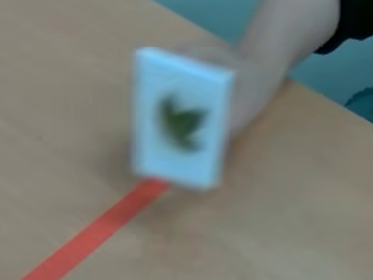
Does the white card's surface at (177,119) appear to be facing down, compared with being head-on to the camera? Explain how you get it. Normal (right, down, forward): x=-0.23, y=0.39, z=-0.89
Result: Yes
